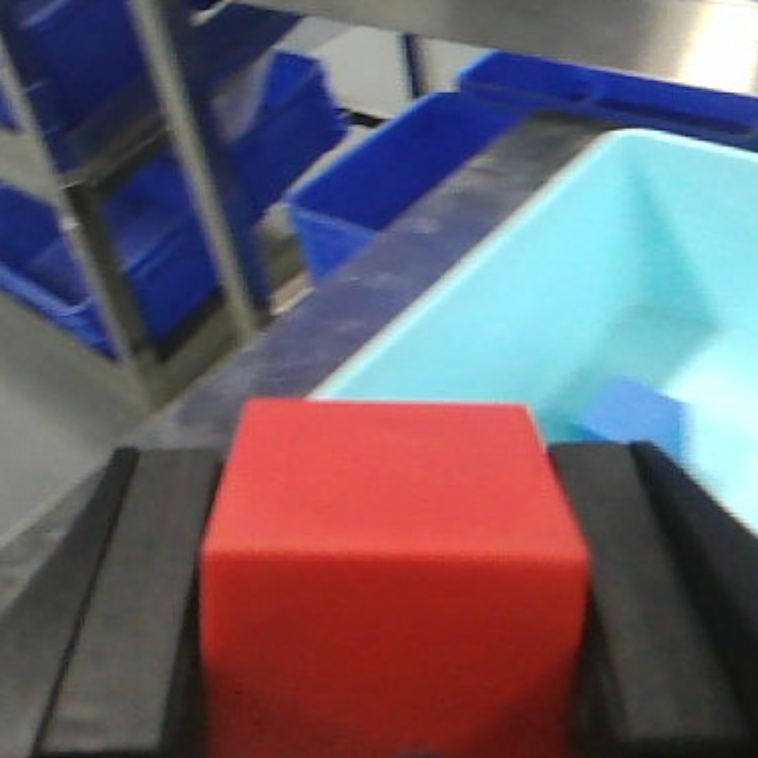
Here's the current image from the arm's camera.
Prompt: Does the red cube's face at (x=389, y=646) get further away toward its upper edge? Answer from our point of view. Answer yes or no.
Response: No

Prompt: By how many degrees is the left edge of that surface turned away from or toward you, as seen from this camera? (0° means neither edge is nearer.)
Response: 3° toward

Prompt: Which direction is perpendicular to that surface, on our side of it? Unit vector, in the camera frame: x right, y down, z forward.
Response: (0.03, 0.46, -0.89)

